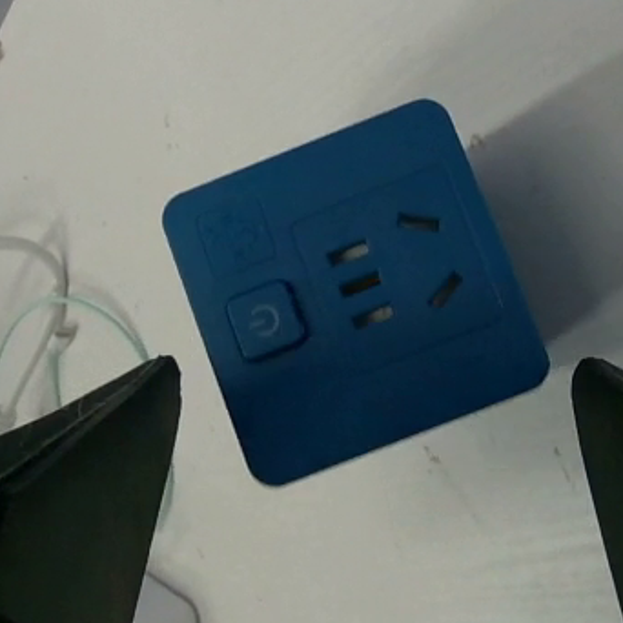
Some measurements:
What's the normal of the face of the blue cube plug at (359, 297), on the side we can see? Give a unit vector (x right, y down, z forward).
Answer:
x=-0.21, y=-0.03, z=-0.98
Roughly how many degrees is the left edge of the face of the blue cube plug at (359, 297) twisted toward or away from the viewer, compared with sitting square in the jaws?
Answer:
6° away from the viewer
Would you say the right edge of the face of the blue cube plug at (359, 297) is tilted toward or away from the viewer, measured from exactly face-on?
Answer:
Toward the viewer
